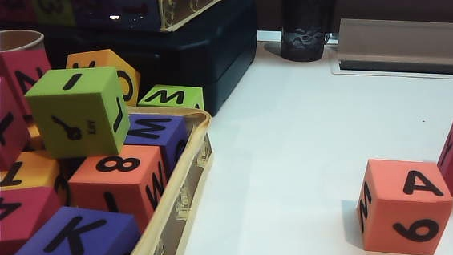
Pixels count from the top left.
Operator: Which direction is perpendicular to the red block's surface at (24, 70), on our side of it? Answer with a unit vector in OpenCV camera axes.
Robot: x=0.98, y=-0.15, z=-0.16
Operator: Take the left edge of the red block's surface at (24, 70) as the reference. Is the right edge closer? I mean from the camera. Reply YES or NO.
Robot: NO
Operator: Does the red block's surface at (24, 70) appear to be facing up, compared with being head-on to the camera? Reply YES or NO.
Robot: YES
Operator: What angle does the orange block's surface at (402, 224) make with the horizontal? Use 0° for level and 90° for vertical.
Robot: 89 degrees
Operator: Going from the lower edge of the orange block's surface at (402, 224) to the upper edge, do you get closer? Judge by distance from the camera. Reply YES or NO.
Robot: YES
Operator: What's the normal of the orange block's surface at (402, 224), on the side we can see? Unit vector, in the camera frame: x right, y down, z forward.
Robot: x=-0.17, y=0.45, z=-0.88
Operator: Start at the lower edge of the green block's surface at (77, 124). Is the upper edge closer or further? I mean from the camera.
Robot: closer
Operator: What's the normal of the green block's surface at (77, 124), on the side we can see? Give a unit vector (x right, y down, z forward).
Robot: x=0.01, y=0.46, z=-0.89
